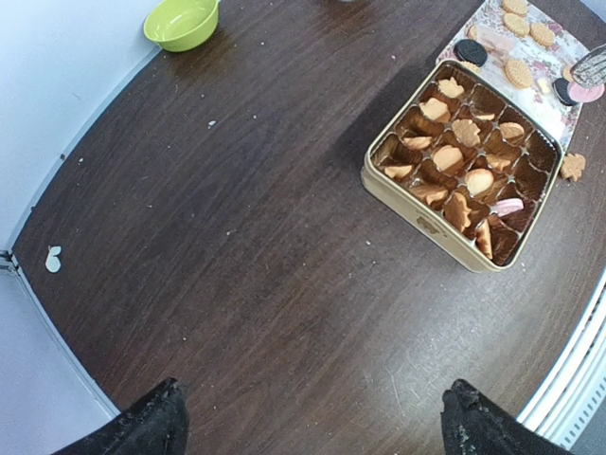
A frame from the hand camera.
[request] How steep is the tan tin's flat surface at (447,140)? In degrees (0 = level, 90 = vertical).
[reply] 2°
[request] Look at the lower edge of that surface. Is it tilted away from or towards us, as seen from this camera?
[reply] towards us
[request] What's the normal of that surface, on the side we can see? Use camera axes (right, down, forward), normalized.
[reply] x=-0.12, y=-0.20, z=-0.97
